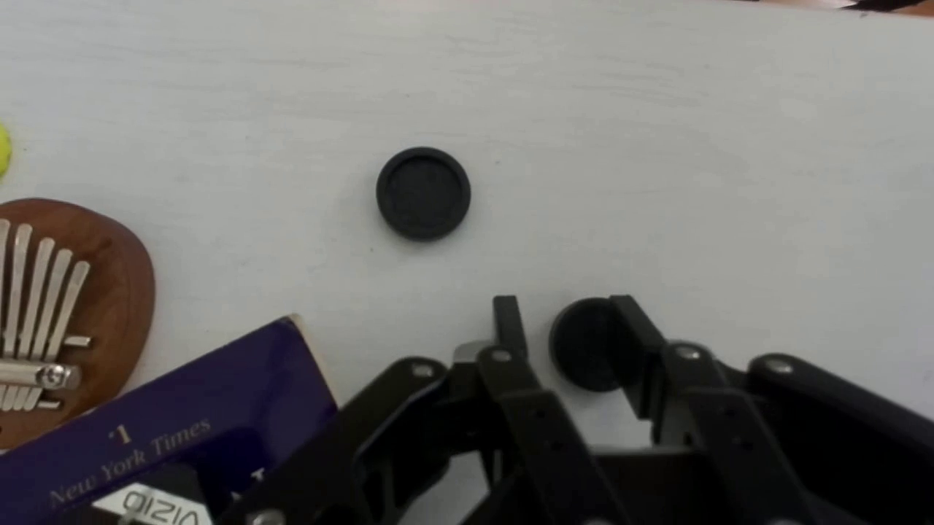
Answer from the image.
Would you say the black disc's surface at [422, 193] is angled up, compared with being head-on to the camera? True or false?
true
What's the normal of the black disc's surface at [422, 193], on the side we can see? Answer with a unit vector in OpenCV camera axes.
(0.11, -0.15, -0.98)
